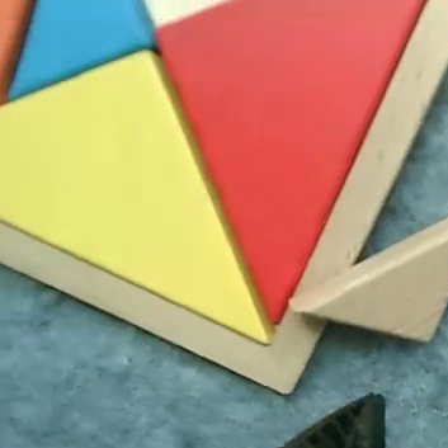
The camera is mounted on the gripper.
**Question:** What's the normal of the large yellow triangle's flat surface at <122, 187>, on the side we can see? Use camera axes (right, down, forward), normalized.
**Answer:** (-0.33, 0.06, -0.94)

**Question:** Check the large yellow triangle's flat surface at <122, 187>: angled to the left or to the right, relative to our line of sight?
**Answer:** to the left

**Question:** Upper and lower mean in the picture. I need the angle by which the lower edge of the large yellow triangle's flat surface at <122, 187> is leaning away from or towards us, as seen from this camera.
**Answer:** 1 degree away from us

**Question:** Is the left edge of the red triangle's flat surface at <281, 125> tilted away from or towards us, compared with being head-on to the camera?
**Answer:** away from us

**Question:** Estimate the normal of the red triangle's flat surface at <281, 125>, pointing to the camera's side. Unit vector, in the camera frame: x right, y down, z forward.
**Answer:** (-0.35, 0.05, -0.94)

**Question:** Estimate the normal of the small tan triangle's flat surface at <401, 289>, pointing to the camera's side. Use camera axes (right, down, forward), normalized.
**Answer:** (-0.02, 0.16, -0.99)

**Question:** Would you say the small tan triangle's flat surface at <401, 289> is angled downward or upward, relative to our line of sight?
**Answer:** downward

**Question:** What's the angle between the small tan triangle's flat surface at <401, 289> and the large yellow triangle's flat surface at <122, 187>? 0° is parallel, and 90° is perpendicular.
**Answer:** 19 degrees

